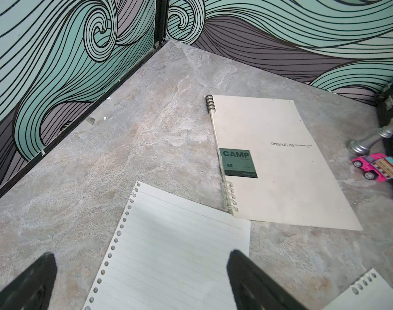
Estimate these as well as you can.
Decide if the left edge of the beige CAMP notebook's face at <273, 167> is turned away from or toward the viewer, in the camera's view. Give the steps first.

Normal (right, down, forward): (0.26, -0.55, -0.79)
Result: Toward the viewer

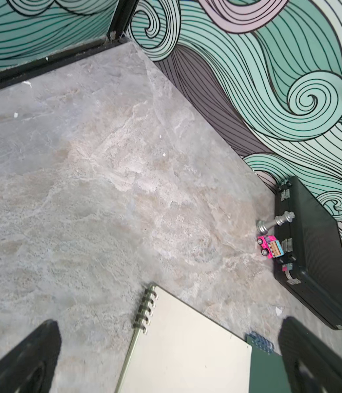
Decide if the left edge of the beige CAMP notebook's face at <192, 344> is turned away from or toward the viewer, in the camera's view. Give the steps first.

Normal (right, down, forward): (0.55, -0.35, -0.76)
Result: Toward the viewer

